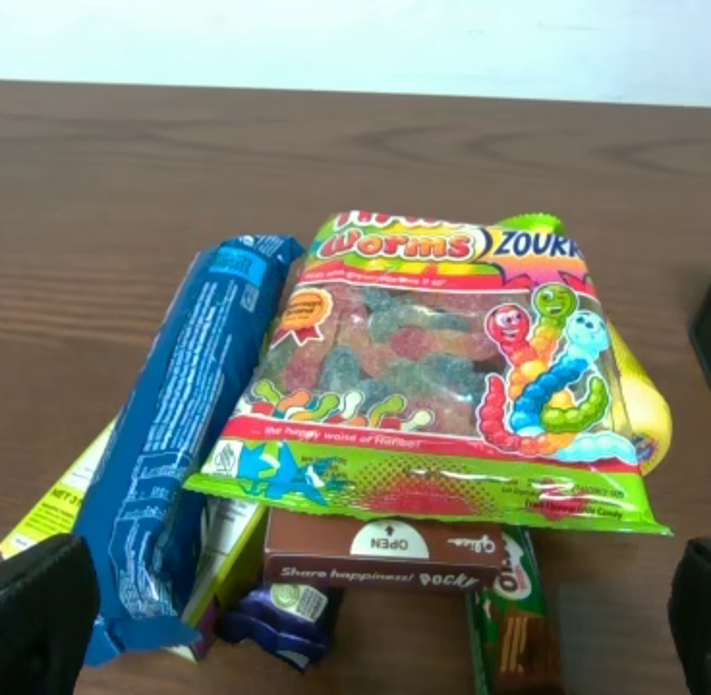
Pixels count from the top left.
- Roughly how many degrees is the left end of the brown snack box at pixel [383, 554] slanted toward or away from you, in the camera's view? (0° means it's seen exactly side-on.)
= 3° toward.
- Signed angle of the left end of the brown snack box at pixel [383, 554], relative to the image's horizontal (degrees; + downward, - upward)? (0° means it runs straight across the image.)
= -3
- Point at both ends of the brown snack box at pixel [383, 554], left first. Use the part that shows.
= [264, 547] and [503, 562]
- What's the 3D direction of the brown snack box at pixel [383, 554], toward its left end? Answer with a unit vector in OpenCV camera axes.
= [-1.00, -0.07, 0.01]
